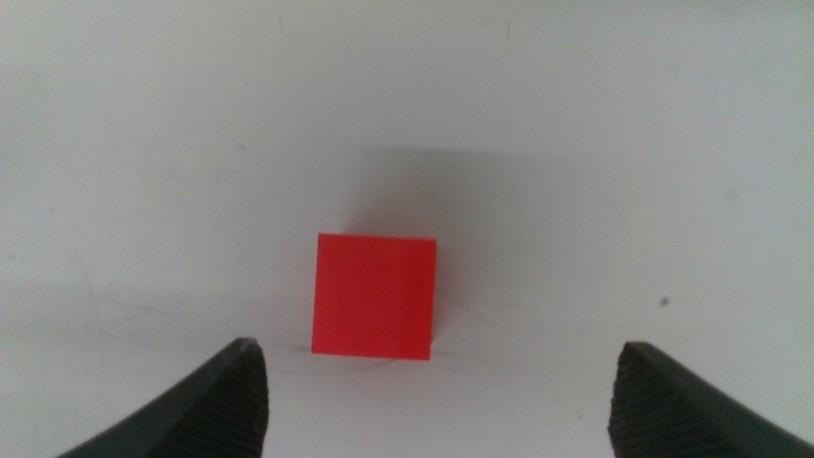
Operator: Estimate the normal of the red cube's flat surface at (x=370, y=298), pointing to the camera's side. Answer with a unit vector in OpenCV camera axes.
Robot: [-0.02, -0.01, -1.00]
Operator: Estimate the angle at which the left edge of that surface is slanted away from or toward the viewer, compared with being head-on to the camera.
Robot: away by 5 deg
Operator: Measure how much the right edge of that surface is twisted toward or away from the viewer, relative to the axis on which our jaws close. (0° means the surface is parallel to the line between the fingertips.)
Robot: toward by 1 deg
